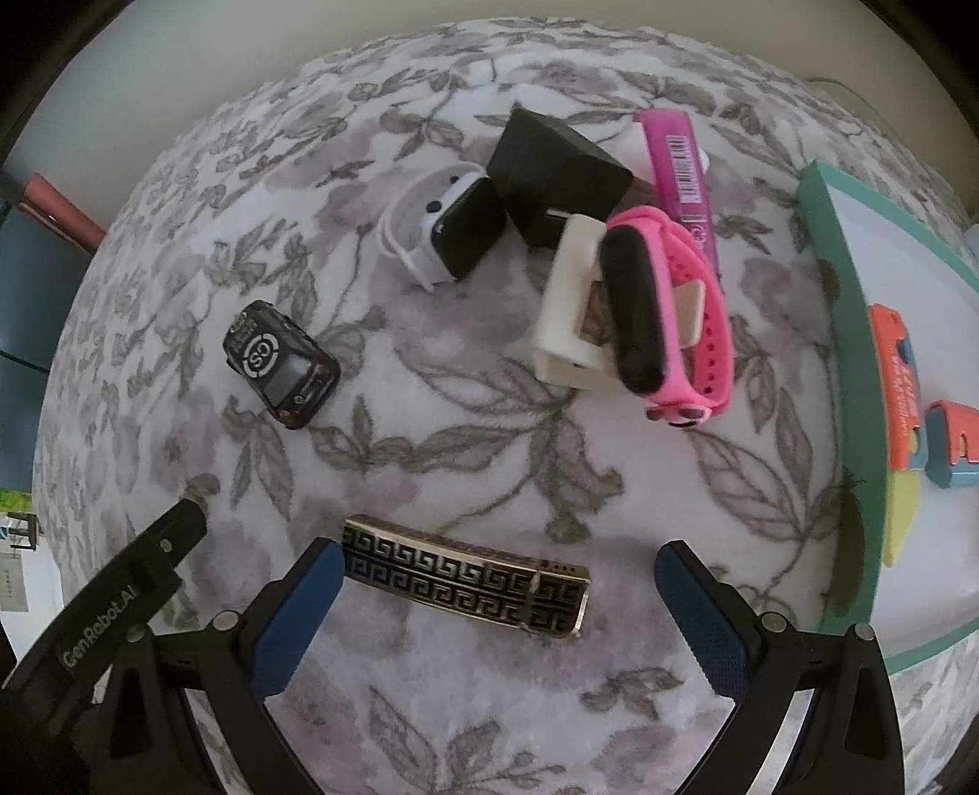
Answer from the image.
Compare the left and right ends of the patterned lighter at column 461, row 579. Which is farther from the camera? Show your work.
Ends: right column 587, row 604; left column 337, row 542
Axis, left to right (right, down, forward): [0.96, 0.14, -0.22]
Result: left

